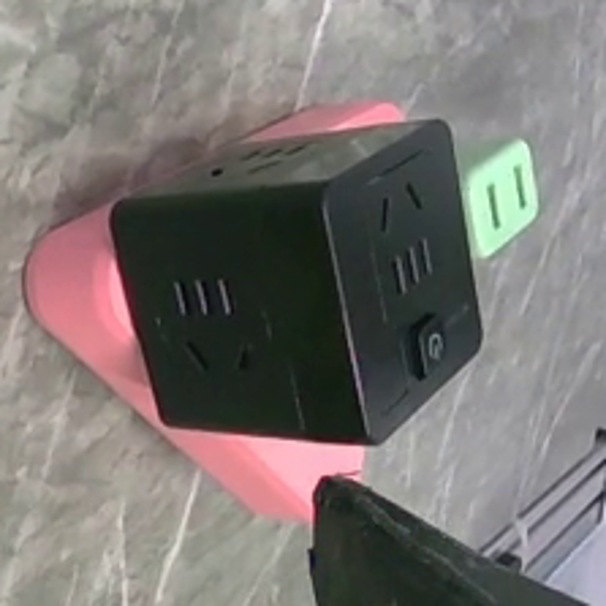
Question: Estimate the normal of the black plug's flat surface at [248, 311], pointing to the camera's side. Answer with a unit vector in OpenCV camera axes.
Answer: (-0.48, 0.35, -0.80)

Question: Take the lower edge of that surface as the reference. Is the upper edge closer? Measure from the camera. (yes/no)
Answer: Yes

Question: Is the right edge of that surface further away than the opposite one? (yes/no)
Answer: No

